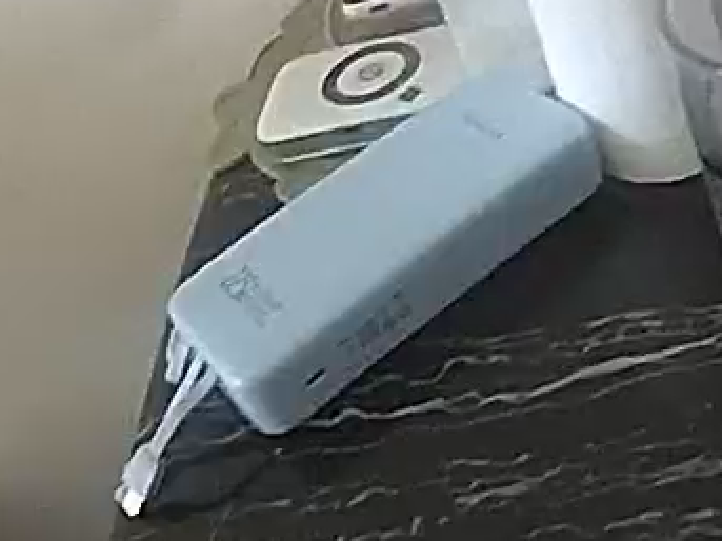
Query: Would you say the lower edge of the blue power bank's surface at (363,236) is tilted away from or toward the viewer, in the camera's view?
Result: Toward the viewer.
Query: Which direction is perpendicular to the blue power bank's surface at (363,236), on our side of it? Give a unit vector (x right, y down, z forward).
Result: (-0.33, -0.70, -0.63)
